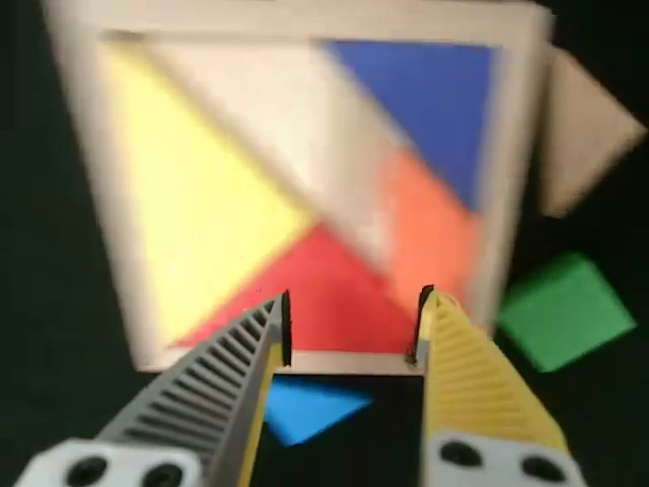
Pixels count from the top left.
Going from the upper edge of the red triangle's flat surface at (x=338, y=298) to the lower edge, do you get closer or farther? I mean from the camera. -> Farther.
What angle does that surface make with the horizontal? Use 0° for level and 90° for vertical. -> 3°.
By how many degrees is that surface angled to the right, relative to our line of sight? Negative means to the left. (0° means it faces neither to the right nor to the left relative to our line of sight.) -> 2
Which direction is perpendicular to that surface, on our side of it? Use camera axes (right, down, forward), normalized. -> x=0.01, y=0.41, z=-0.91
